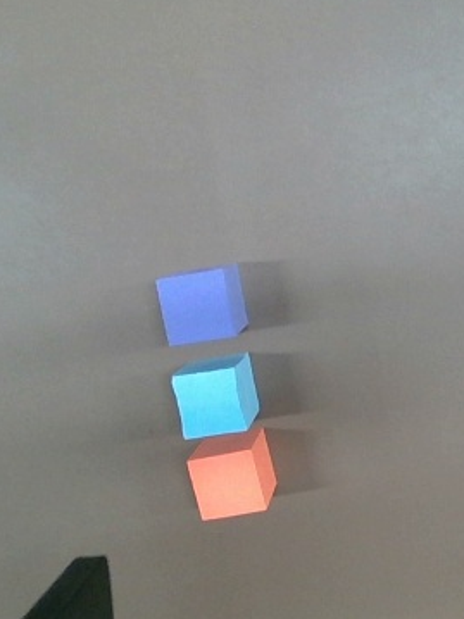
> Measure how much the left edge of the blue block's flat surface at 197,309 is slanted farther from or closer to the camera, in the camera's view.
18° farther from the camera.
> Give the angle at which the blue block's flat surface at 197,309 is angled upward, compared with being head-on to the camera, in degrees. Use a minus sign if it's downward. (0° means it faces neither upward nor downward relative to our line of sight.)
-11
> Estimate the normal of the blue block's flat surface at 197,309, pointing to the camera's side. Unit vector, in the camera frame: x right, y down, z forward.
x=-0.25, y=0.18, z=-0.95
